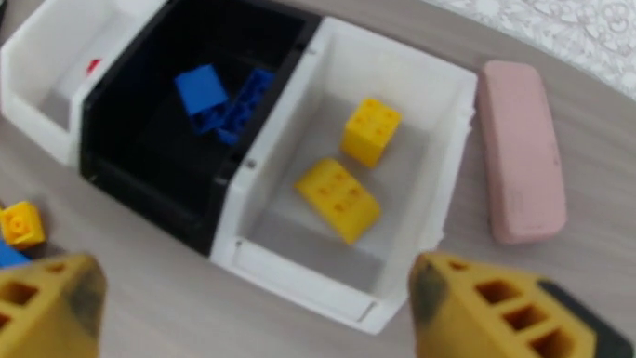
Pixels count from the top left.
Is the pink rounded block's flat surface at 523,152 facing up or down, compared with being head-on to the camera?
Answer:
up
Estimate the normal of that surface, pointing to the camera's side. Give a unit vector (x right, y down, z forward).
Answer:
[0.03, -0.35, -0.94]
